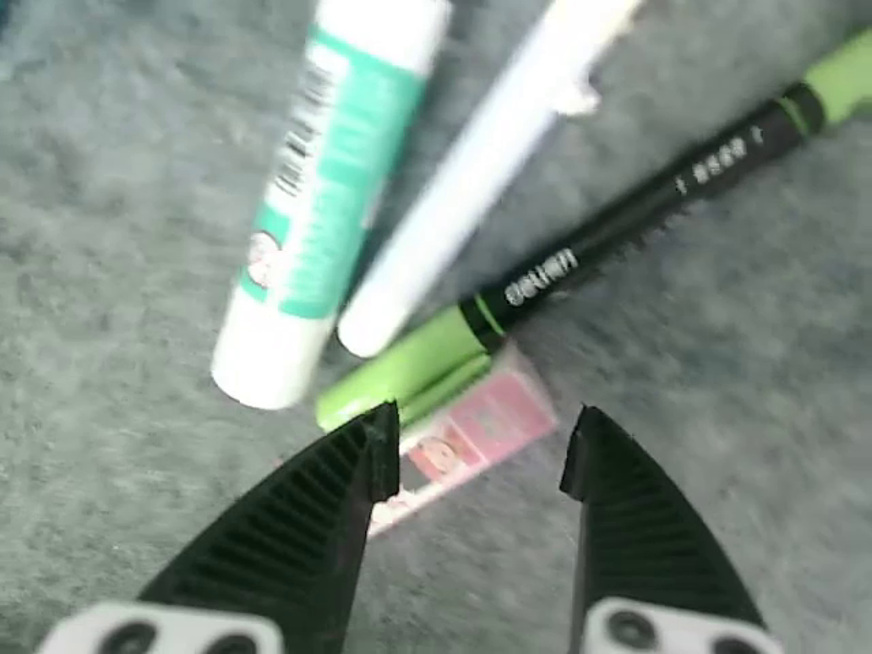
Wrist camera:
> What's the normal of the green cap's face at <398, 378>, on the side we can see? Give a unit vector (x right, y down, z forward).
x=-0.24, y=0.15, z=-0.96
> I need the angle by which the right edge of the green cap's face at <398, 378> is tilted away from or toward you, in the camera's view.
Toward by 18 deg.
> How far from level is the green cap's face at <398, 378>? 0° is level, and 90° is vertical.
18 deg.
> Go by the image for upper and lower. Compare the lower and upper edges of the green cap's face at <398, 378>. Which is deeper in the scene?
Lower.
